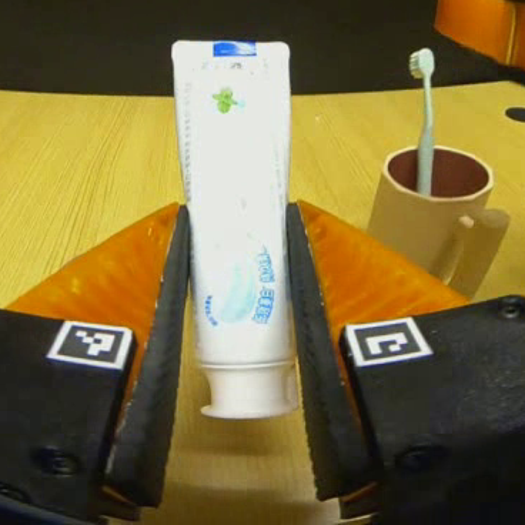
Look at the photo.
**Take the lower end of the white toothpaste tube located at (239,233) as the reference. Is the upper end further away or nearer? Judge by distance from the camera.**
Nearer.

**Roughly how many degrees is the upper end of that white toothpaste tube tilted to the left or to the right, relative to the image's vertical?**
4 degrees to the left.

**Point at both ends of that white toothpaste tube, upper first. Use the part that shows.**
(225,40) and (254,419)

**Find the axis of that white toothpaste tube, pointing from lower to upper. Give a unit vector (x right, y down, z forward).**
(-0.07, -0.97, -0.21)

